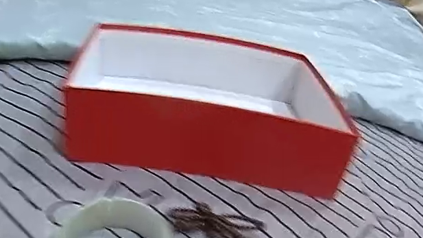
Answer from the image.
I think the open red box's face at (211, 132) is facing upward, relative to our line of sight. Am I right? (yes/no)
no
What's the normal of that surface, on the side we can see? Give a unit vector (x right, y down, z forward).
x=0.05, y=0.49, z=-0.87
